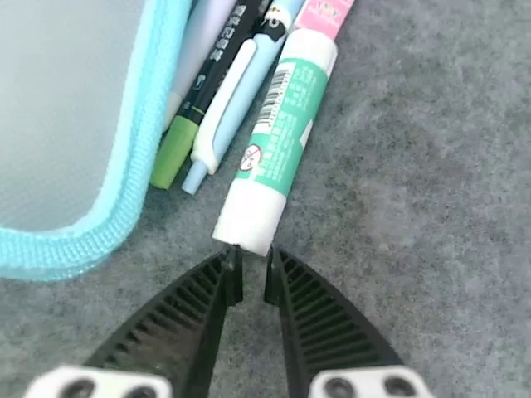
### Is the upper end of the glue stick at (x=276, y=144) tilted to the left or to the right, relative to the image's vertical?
right

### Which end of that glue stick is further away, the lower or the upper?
upper

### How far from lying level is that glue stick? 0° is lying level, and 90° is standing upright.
3 deg

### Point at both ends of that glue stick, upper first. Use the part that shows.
(x=317, y=31) and (x=238, y=247)

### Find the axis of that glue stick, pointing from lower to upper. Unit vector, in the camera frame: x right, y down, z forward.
(0.34, -0.93, 0.12)

